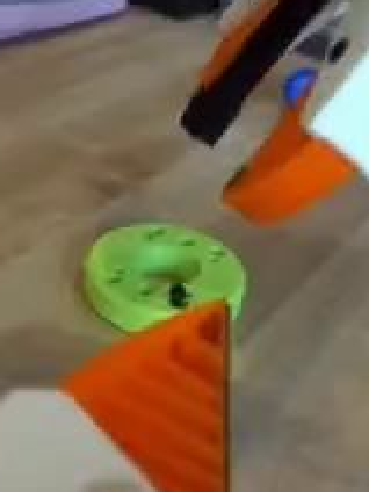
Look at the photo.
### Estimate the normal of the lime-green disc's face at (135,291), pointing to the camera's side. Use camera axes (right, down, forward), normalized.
[0.13, -0.83, -0.55]

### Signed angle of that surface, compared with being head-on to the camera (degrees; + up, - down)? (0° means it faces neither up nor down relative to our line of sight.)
53

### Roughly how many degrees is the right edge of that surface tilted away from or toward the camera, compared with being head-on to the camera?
away by 9°

